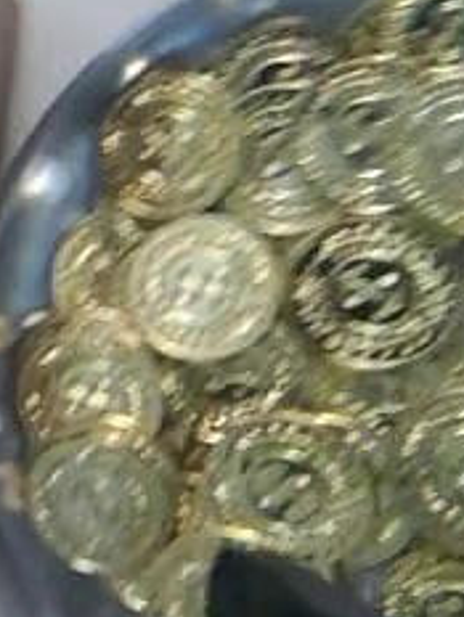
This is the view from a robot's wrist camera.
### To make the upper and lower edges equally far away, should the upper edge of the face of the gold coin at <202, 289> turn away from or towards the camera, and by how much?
Turn it towards the camera by 10 degrees.

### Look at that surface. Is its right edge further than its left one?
No.

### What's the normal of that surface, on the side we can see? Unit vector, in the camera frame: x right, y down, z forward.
(-0.19, -0.16, -0.97)

